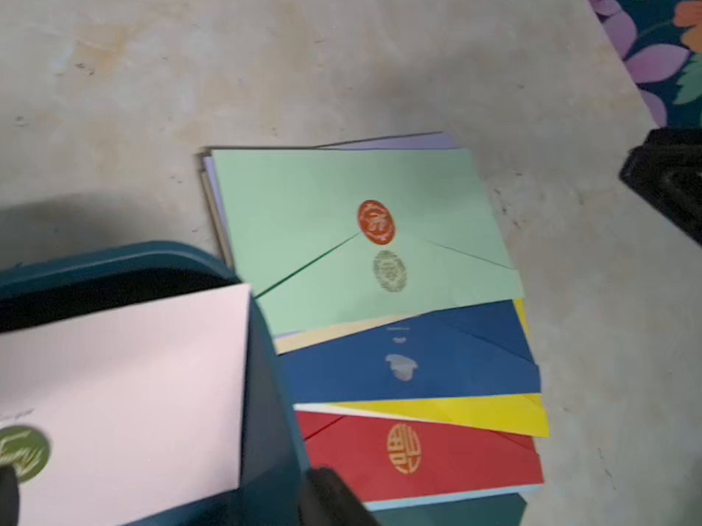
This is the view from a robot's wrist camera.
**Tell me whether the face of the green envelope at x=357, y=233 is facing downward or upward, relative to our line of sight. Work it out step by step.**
Normal (right, down, forward): x=0.60, y=-0.29, z=-0.75
Result: up

